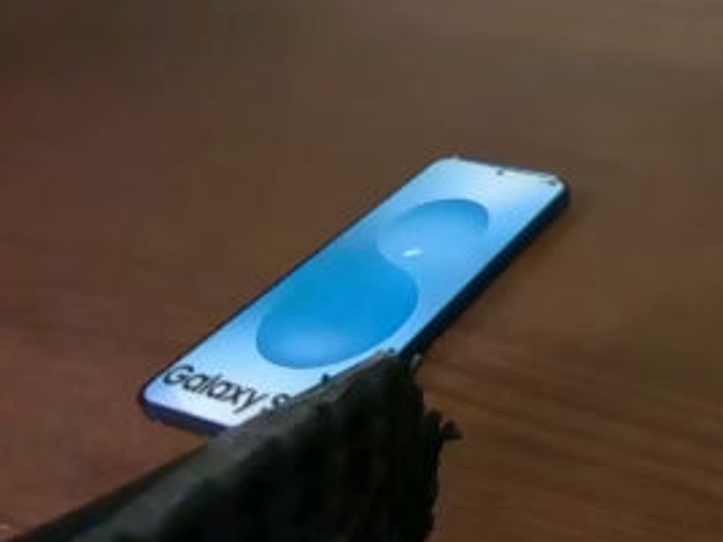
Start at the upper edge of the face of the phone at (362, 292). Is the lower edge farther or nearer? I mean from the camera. Nearer
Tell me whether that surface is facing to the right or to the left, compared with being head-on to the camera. Left
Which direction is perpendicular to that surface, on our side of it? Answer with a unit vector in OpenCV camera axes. [-0.26, -0.77, -0.58]
